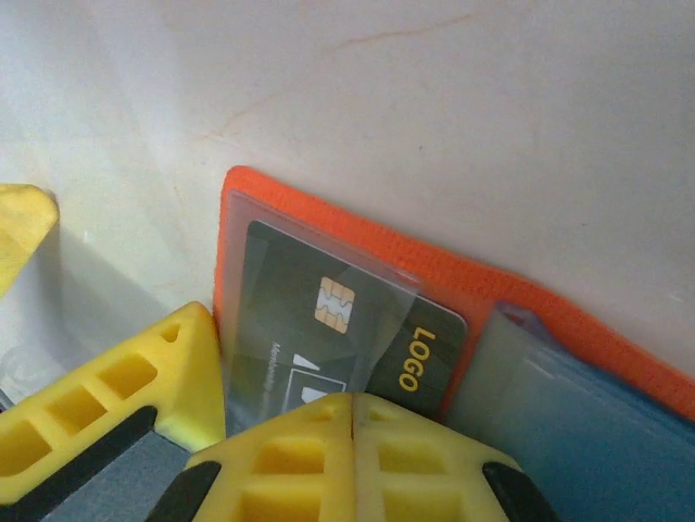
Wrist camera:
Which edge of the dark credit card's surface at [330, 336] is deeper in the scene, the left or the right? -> Left
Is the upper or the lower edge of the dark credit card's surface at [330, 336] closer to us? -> Upper
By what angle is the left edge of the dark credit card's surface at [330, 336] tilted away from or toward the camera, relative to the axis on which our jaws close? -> 33° away
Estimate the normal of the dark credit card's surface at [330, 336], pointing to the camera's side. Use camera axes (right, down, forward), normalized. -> x=-0.54, y=0.25, z=-0.80
